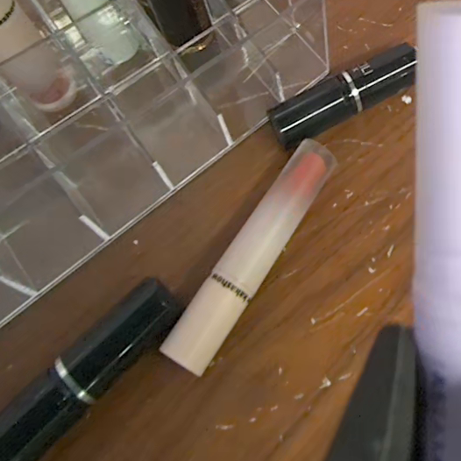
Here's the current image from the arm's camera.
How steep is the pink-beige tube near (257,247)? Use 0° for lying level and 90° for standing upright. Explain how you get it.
Ends: upper (323,147); lower (179,365)
Axis, lower to upper (right, down, forward): x=0.58, y=-0.80, z=0.13
Up: x=-0.18, y=-0.28, z=-0.94
Result: 0°.
